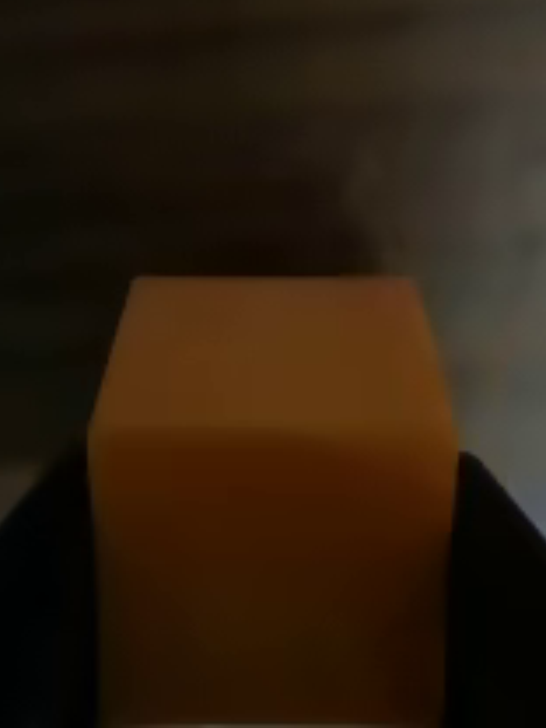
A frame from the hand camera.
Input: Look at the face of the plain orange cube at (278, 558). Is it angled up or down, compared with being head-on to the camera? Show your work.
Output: Normal (right, down, forward): (0.04, 0.34, -0.94)
Result: down
